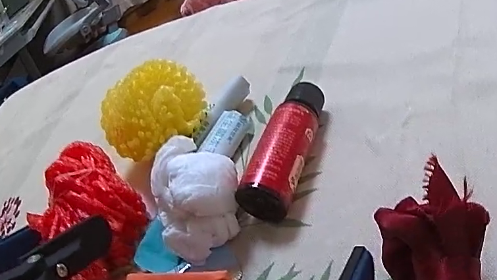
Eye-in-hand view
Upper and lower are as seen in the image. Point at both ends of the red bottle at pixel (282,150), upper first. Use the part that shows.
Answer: (312,83) and (256,217)
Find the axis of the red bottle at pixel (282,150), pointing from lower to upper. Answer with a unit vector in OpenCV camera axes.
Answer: (0.37, -0.71, 0.59)
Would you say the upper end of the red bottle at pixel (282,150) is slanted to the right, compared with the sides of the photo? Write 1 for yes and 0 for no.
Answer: 1
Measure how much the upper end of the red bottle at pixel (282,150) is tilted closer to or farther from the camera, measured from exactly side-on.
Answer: 39 deg farther from the camera
